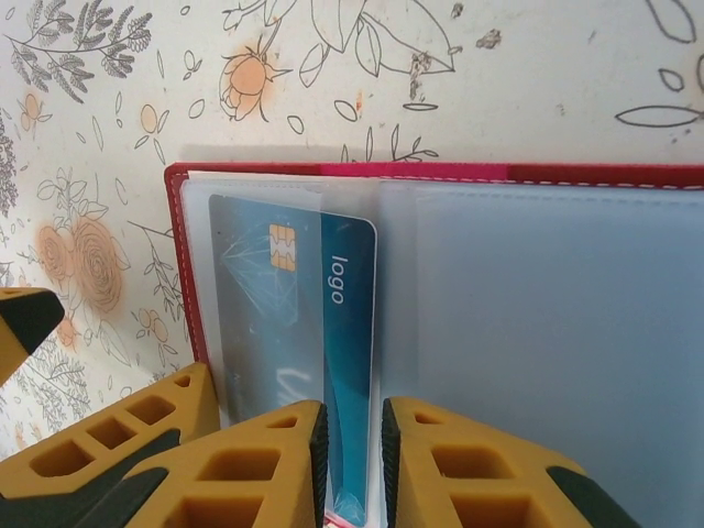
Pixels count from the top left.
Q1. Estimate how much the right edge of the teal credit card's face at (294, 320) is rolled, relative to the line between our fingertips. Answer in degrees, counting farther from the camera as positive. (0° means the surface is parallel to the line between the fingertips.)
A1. -36

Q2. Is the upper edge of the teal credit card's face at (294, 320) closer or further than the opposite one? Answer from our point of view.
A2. closer

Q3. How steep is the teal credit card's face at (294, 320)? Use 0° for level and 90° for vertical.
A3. 3°

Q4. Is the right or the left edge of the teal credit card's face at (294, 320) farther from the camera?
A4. the left edge

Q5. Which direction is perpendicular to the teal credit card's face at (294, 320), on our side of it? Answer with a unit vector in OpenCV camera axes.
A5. [-0.59, 0.22, -0.78]

